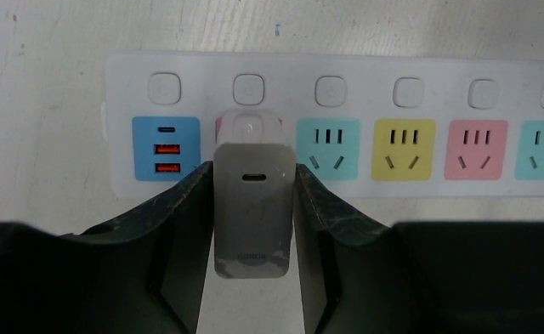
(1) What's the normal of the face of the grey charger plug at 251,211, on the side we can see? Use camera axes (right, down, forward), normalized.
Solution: [0.05, 0.27, -0.96]
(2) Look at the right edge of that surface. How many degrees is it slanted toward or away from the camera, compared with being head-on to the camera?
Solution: 0°
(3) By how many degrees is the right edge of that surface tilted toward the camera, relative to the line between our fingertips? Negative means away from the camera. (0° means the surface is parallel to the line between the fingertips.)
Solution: -3
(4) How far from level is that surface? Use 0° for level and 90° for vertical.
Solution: 2°
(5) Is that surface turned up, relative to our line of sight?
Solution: No
